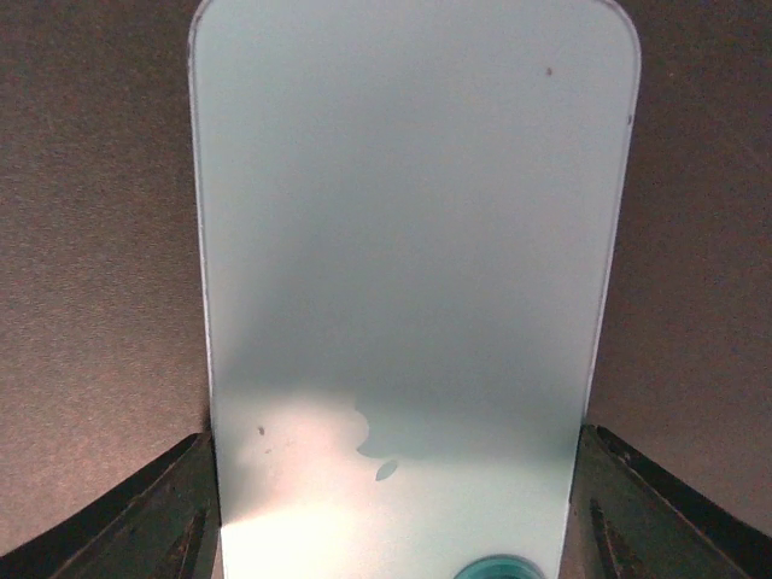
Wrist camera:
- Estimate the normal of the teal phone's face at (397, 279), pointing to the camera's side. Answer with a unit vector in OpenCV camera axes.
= [0.06, 0.23, -0.97]
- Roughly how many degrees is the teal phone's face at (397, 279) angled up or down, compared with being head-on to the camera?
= down by 12°
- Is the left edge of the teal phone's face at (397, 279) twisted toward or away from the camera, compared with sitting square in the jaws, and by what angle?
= toward by 4°
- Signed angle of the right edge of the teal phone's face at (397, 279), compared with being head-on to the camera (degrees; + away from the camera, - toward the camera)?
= 5
